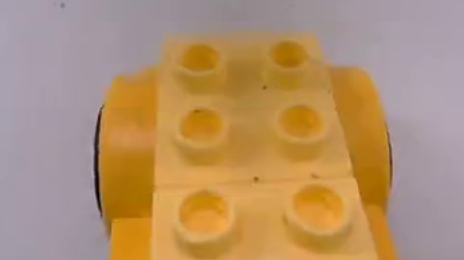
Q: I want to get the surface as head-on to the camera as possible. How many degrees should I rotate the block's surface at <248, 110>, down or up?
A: turn it 41 degrees down
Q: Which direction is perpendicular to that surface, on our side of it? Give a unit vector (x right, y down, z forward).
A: (-0.02, -0.63, -0.78)
